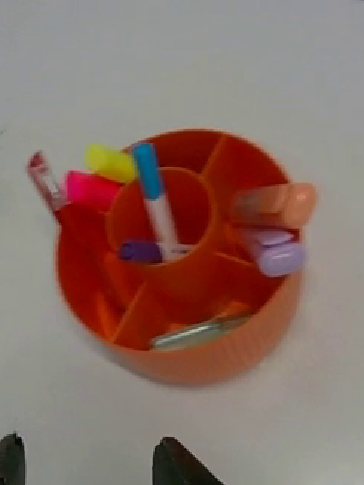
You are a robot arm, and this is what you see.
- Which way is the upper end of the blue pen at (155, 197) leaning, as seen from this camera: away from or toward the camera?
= toward the camera
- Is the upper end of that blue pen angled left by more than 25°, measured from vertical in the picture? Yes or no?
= no
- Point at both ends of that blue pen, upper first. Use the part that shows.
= (140, 143) and (169, 249)
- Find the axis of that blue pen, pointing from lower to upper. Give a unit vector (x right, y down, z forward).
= [-0.23, -0.87, -0.43]
